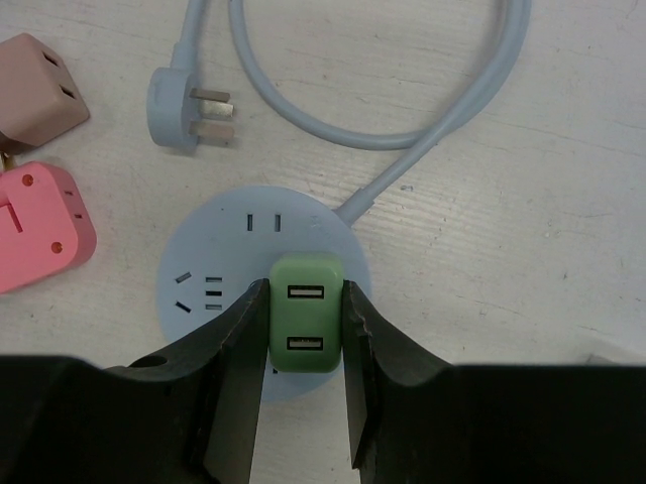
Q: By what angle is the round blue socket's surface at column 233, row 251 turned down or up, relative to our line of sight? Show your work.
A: Normal (right, down, forward): (-0.02, 0.07, -1.00)
Result: Down by 5°.
